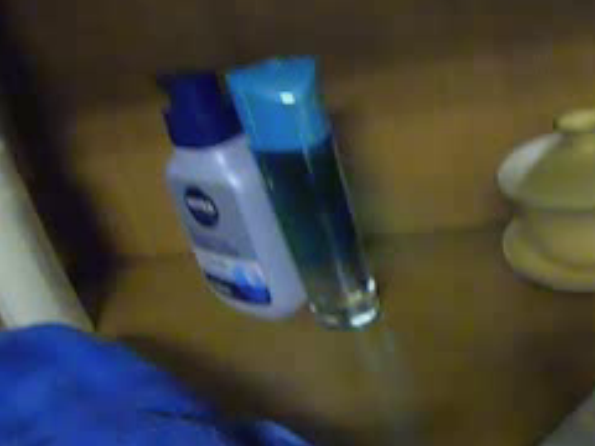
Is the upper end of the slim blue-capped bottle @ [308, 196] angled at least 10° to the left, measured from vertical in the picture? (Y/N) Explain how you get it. Ends: upper [266, 61]; lower [356, 330]
Result: Y
